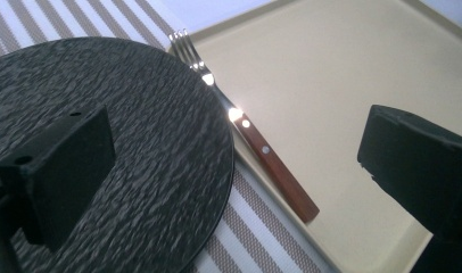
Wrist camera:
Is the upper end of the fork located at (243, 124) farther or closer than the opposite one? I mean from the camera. farther
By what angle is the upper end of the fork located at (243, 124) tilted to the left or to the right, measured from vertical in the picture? 38 deg to the left
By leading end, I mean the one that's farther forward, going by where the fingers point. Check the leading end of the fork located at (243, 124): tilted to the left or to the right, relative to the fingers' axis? to the left
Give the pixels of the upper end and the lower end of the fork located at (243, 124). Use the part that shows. (172, 32) and (314, 218)
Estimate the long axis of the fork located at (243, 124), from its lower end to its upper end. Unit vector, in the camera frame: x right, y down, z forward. x=-0.54, y=-0.75, z=0.37
